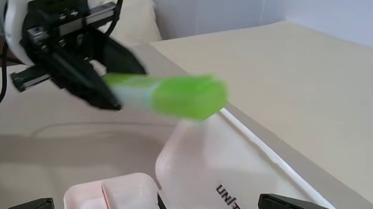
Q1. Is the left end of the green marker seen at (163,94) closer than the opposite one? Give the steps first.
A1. Ends: left (101,86); right (227,103)
Axis, right to left (right, down, forward): x=-0.80, y=-0.14, z=0.59
Result: No.

